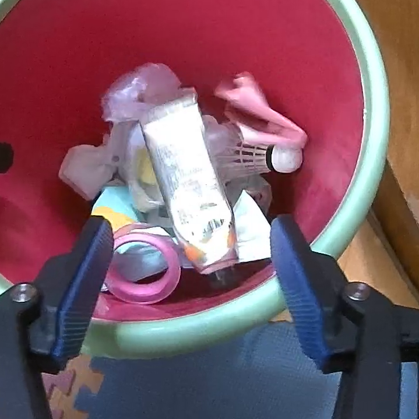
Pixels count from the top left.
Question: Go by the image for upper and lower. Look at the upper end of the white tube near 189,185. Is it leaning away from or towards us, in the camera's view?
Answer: away

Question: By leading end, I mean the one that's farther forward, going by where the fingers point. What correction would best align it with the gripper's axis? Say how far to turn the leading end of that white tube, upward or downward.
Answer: turn it down by 50 degrees

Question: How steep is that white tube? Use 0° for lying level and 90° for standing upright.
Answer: 1 degree

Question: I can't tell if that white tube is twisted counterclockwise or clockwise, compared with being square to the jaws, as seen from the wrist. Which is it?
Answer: CCW

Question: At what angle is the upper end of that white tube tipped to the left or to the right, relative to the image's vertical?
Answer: left by 17 degrees

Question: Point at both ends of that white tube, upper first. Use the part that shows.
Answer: 163,98 and 216,271

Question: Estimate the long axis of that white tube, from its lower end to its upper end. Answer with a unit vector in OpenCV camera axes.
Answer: [-0.30, -0.94, 0.19]

